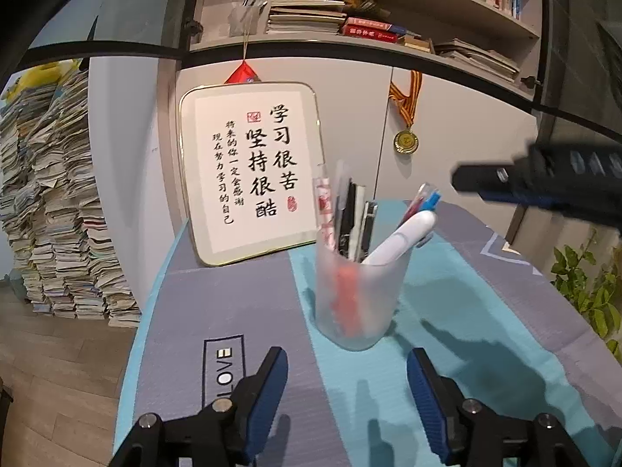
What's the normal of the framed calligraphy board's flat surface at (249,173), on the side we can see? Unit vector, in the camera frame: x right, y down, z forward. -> [0.39, 0.02, -0.92]
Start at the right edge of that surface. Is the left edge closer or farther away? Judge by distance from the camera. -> closer
